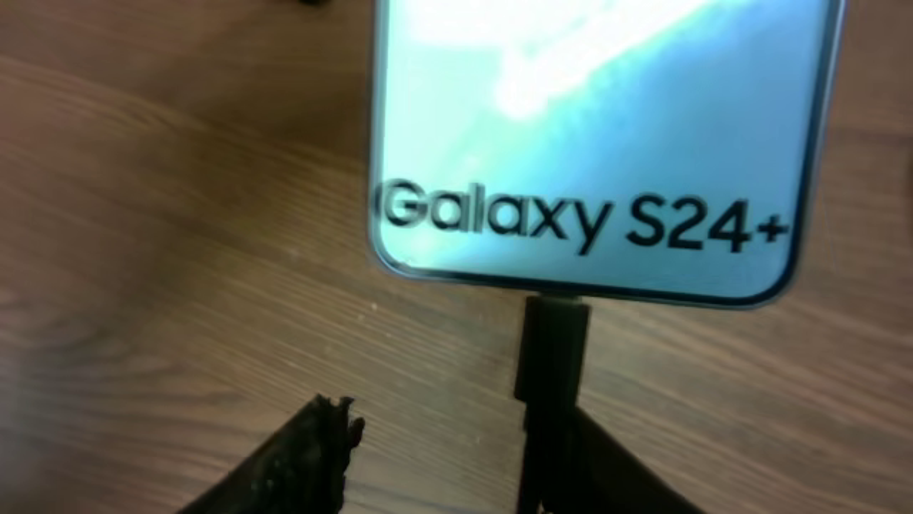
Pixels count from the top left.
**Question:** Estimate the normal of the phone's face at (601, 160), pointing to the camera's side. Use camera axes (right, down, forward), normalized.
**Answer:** [-0.20, 0.13, -0.97]

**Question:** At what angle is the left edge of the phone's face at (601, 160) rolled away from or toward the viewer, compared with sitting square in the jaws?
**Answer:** 12 deg away

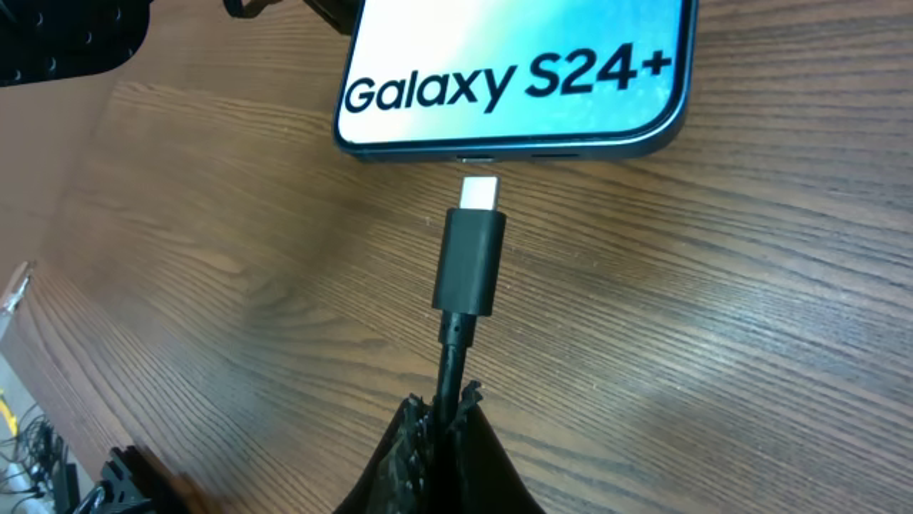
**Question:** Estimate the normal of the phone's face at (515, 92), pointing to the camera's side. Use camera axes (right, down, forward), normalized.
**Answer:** [-0.46, -0.19, -0.87]

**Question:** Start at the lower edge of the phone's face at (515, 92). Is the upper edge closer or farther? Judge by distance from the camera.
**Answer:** farther

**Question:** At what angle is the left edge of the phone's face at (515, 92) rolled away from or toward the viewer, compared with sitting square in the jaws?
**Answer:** 27 deg away

